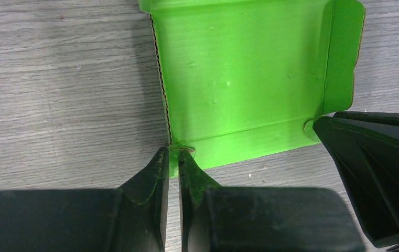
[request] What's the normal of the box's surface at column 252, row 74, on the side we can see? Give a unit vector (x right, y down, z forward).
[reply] (0.29, 0.32, -0.90)
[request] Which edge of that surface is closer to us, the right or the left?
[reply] Left
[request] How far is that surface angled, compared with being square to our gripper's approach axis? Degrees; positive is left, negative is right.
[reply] -13
